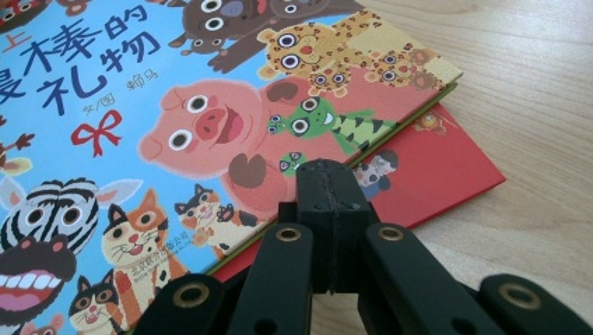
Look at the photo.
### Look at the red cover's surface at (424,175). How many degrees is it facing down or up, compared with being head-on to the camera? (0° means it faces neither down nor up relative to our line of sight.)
Up by 23 degrees

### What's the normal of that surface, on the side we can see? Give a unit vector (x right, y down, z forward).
(-0.16, -0.41, -0.90)

